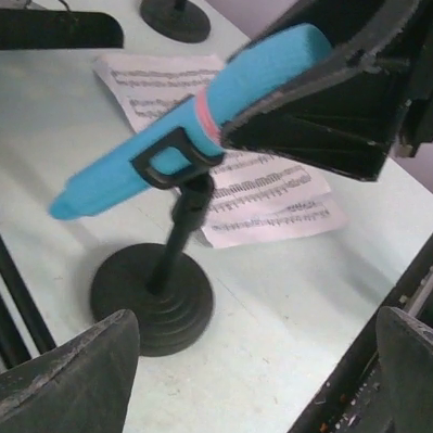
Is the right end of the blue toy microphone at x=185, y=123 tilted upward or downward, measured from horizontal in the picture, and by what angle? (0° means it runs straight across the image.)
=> Upward by 35 degrees.
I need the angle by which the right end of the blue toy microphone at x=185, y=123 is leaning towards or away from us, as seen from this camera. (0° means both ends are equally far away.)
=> Towards us by 37 degrees.
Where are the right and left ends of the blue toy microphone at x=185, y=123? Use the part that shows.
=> x=322, y=29 and x=52, y=216
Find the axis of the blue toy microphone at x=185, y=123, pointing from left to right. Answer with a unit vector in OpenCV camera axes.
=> x=0.73, y=-0.37, z=-0.58
